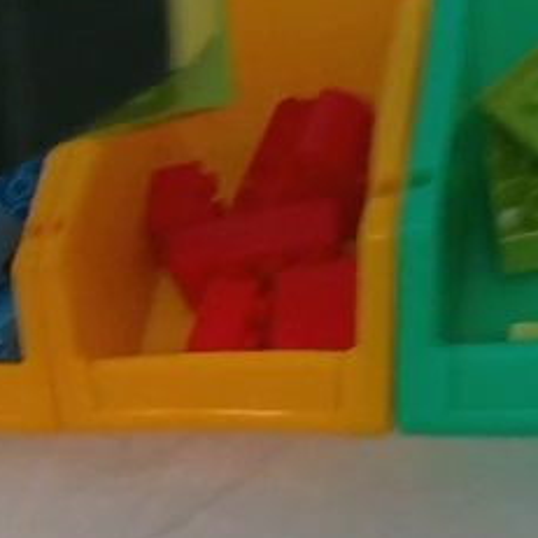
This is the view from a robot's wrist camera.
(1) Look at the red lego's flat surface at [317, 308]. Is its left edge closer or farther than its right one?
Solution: farther
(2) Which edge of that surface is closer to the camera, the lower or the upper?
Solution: the lower edge
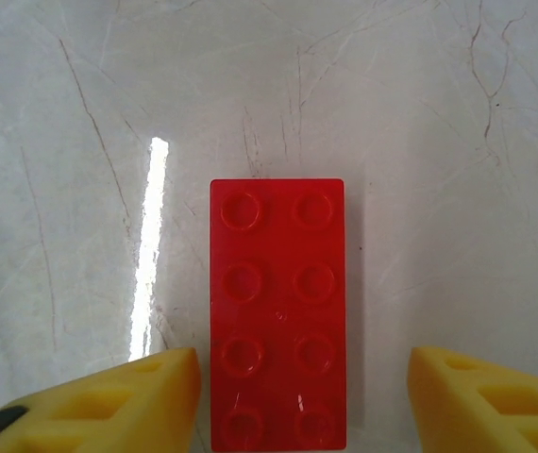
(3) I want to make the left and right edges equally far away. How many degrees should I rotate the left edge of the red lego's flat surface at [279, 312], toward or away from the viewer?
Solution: turn it 1° toward the viewer
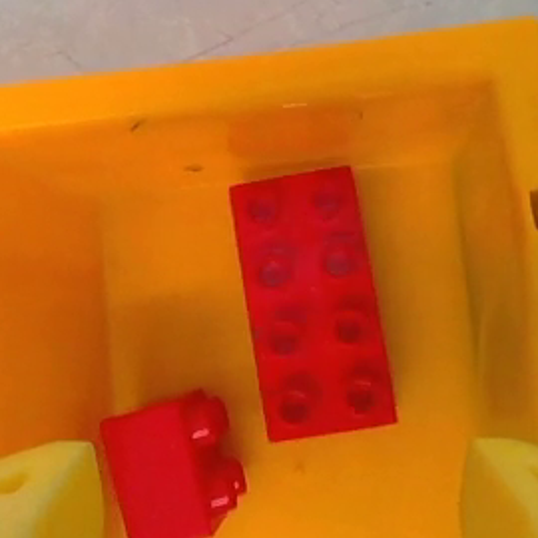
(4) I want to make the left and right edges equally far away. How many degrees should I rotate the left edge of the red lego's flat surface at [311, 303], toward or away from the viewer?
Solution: turn it 4° toward the viewer
